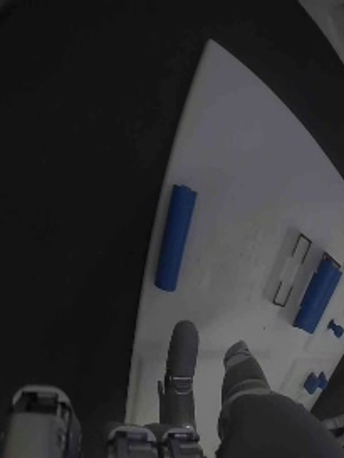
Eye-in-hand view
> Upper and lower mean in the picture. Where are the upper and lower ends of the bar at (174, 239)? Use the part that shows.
(186, 186) and (164, 290)
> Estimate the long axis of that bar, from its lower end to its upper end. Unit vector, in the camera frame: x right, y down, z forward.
[0.24, -0.97, -0.09]
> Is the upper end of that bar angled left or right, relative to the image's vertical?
right
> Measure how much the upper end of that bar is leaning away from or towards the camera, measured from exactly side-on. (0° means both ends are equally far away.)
towards the camera by 7°
